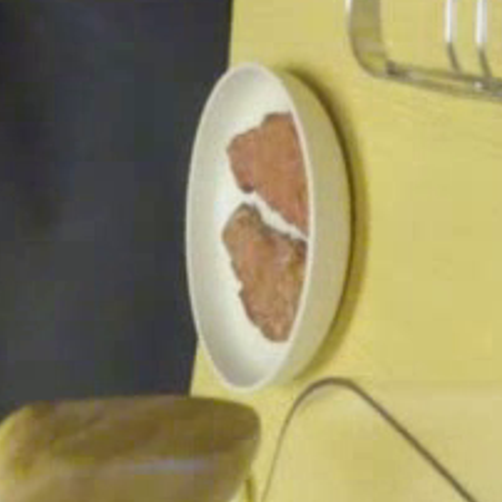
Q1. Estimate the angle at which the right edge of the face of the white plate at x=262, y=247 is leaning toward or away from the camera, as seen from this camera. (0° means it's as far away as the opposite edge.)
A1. 67° toward the camera

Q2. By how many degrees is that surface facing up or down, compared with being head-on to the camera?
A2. 6° up

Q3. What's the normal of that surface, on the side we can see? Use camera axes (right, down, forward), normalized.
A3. (-0.93, -0.04, -0.38)

